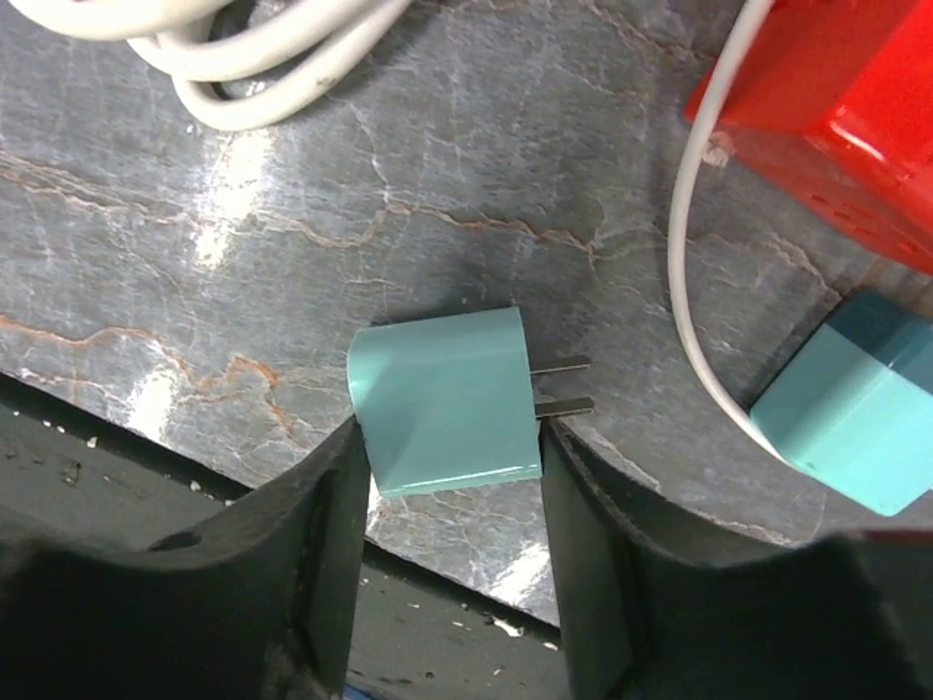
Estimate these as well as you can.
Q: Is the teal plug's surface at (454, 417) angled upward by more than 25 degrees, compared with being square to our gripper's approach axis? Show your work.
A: Normal (right, down, forward): x=-0.02, y=0.27, z=-0.96
Fingers: x=-0.01, y=-0.76, z=0.65
Result: yep
